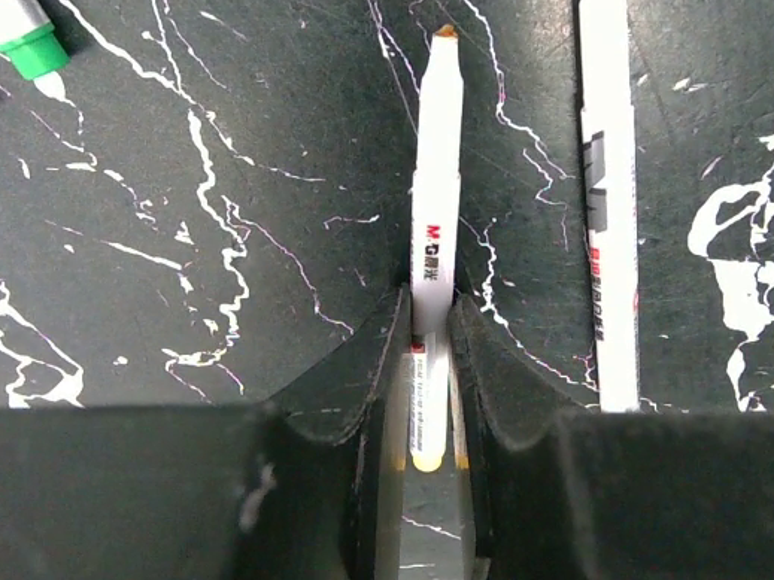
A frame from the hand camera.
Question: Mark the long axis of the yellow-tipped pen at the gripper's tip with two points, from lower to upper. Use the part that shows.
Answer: (x=423, y=471) and (x=443, y=25)

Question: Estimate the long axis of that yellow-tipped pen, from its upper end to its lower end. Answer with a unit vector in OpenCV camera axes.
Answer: [0.01, 0.79, 0.61]

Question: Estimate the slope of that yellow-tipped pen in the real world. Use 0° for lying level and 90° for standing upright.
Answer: 3 degrees

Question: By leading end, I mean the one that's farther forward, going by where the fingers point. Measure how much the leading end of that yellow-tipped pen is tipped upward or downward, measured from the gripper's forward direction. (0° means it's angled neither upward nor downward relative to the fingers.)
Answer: 71 degrees up

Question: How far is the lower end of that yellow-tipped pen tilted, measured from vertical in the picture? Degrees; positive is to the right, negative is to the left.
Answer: -3

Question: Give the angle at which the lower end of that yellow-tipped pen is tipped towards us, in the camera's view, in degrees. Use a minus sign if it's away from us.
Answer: -39

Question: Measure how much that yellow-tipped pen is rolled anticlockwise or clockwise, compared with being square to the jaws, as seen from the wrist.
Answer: 2 degrees clockwise

